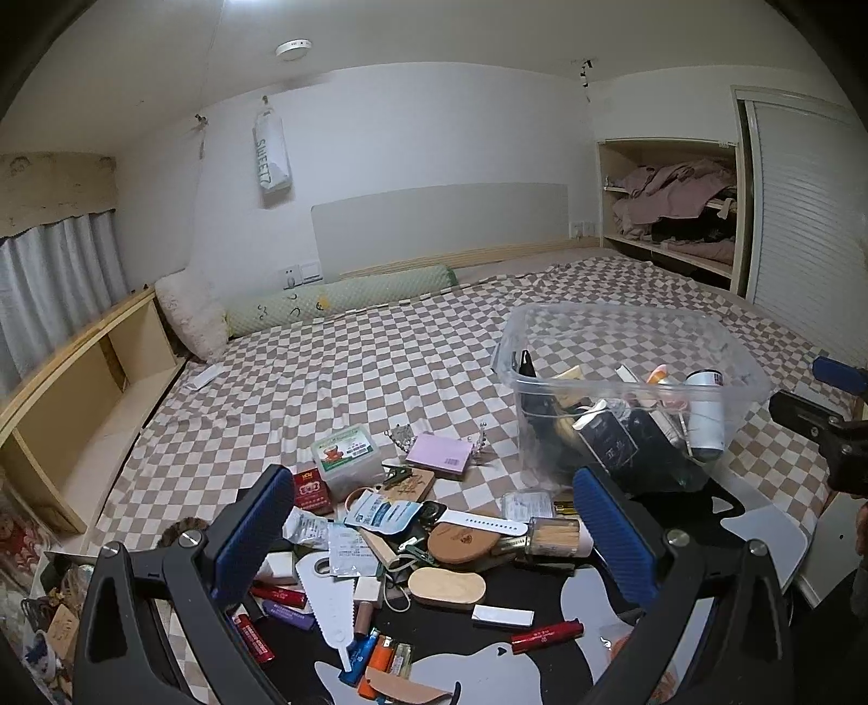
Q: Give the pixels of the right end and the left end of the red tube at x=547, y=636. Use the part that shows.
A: x=582, y=624 and x=511, y=645
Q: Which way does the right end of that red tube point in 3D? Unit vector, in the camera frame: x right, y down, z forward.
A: (0.99, -0.17, 0.02)
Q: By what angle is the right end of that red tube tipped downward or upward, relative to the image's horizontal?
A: upward by 16°
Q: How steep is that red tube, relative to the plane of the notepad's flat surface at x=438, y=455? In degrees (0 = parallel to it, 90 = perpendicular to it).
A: 2°
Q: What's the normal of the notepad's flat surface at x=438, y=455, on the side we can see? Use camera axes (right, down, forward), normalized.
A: (-0.10, -0.85, -0.52)
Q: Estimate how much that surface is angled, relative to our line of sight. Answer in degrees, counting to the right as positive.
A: -7
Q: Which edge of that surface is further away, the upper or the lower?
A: the upper edge
